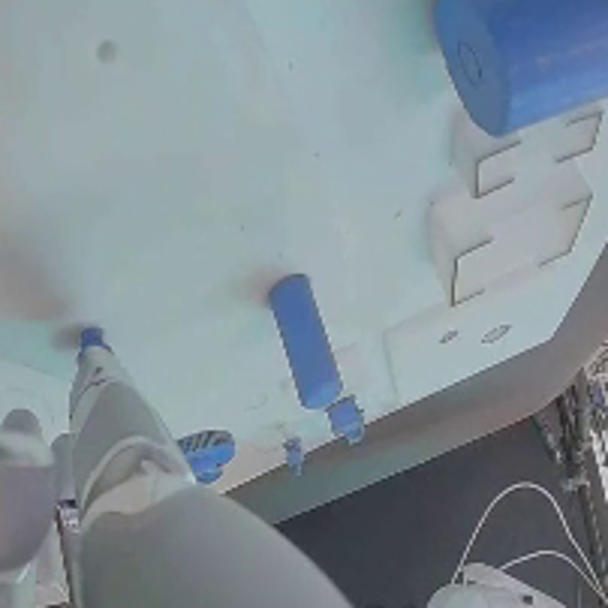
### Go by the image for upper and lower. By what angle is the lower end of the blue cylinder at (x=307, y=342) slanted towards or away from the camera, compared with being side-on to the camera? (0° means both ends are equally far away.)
Towards the camera by 25 degrees

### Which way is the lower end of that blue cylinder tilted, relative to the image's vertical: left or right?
Right

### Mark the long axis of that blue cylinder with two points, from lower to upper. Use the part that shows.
(x=327, y=407) and (x=284, y=278)

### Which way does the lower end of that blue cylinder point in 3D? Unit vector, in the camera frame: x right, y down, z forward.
(0.35, 0.80, -0.48)

